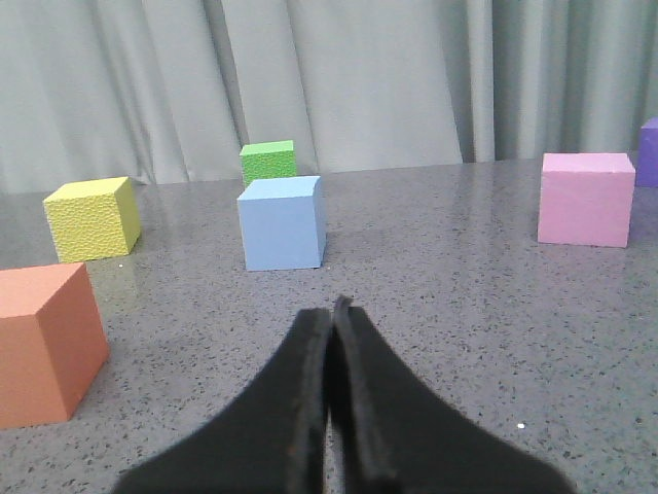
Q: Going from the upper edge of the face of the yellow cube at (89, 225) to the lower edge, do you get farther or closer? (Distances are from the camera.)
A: Farther
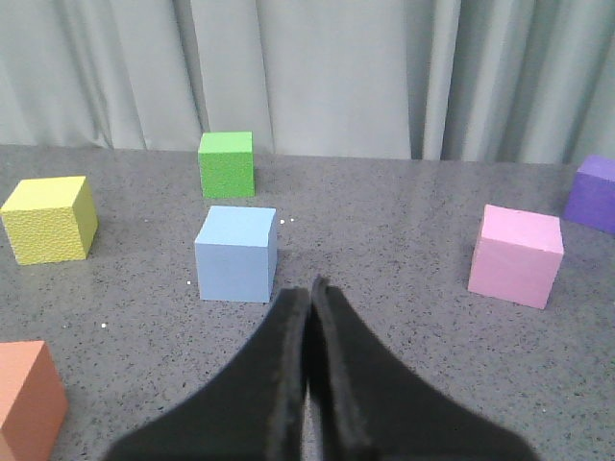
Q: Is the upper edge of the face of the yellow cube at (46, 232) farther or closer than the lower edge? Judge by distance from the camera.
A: Closer
